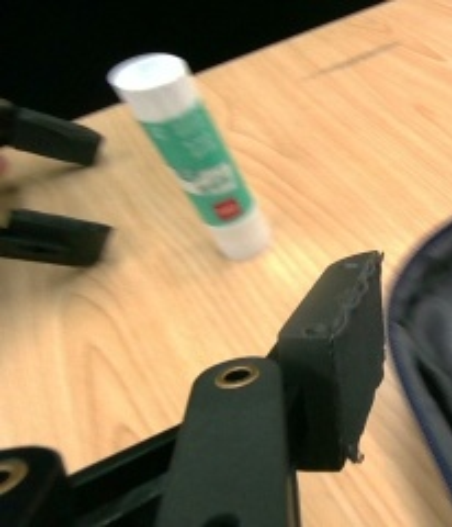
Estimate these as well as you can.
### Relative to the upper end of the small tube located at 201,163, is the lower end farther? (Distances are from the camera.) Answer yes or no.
yes

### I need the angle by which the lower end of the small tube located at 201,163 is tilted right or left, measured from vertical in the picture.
32 deg right

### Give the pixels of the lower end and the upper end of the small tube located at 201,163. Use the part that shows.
257,252 and 135,57

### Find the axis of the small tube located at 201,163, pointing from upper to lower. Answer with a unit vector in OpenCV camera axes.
[0.42, 0.64, 0.64]

